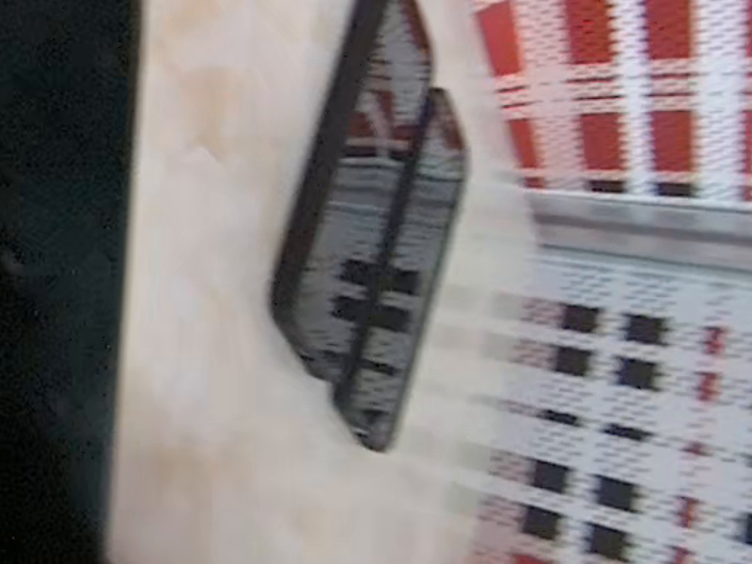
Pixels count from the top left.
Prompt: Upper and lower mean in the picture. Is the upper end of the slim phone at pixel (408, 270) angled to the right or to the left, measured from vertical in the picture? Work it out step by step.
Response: Ends: upper (459, 92); lower (358, 442)
Result: right

